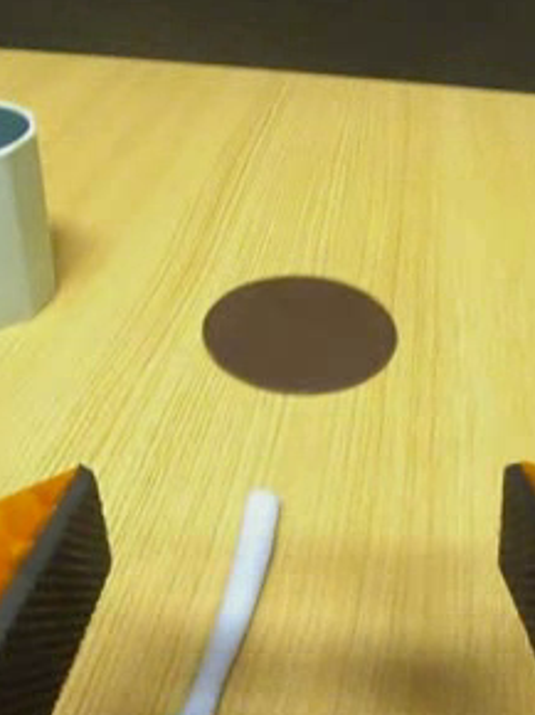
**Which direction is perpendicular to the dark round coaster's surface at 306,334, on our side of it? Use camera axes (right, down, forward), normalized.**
[0.04, -0.71, -0.70]

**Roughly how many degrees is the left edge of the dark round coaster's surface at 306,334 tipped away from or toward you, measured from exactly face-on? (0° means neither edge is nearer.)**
toward me by 5 degrees

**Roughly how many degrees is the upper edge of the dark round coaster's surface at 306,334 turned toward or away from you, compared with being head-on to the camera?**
away from me by 47 degrees

